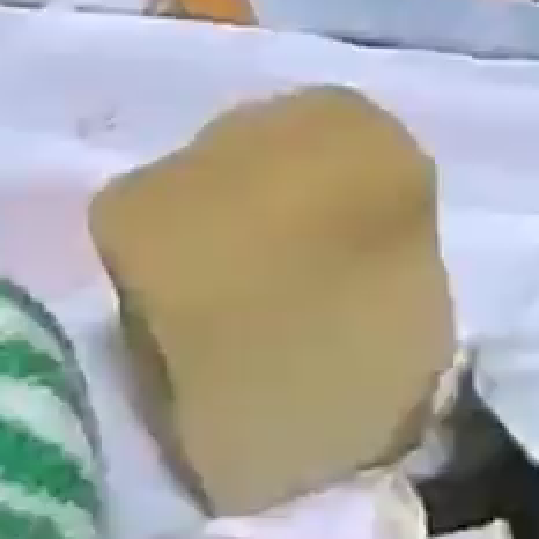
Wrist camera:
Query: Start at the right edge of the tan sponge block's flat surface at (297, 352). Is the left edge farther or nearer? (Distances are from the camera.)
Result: nearer
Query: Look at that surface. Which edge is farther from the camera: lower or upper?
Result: lower
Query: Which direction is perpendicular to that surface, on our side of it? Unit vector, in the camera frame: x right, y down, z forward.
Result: [0.24, 0.48, -0.84]
